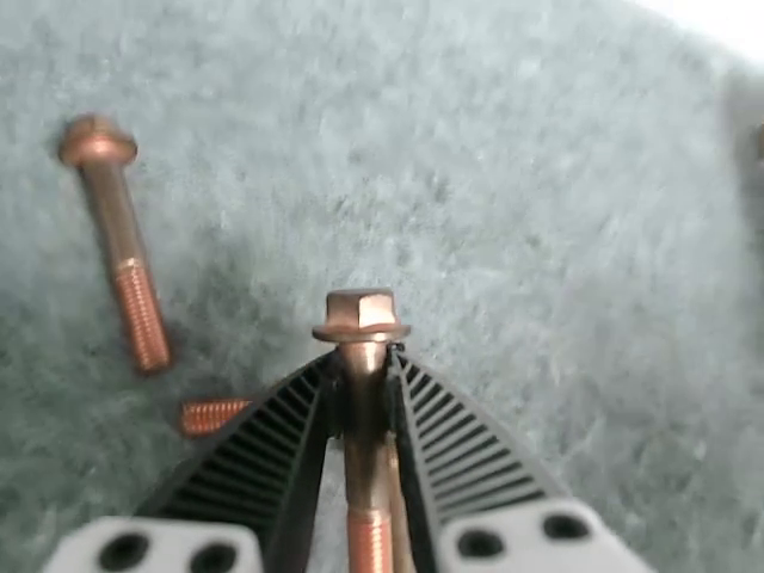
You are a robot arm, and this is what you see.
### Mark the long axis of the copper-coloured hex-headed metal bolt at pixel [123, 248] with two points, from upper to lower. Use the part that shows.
[87, 115] and [156, 370]

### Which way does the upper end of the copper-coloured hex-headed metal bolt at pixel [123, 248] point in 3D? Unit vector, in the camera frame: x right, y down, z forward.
x=-0.35, y=-0.90, z=0.24

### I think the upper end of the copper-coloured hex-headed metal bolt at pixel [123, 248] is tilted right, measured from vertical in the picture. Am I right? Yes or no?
No

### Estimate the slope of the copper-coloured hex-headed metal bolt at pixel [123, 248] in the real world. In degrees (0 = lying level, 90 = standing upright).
3°

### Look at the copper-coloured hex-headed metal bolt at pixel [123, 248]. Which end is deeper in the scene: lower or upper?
Upper

